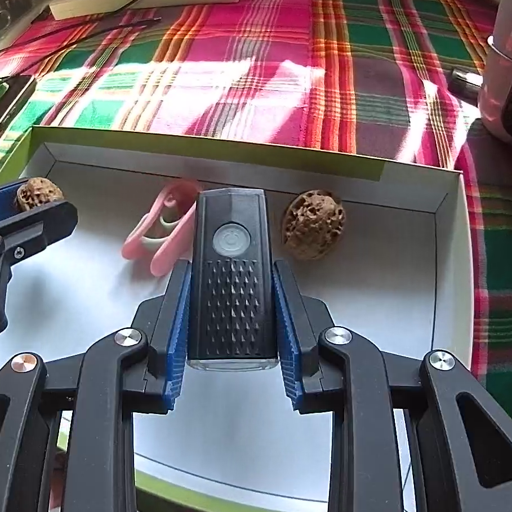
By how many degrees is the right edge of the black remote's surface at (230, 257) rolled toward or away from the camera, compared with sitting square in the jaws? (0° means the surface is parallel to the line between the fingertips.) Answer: 8 deg toward the camera.
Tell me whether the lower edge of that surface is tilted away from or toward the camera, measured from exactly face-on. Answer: Toward the camera.
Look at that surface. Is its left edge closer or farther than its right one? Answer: Farther.
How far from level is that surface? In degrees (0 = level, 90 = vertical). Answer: 4 deg.
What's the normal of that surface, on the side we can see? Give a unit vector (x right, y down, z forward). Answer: x=-0.07, y=-0.45, z=-0.89
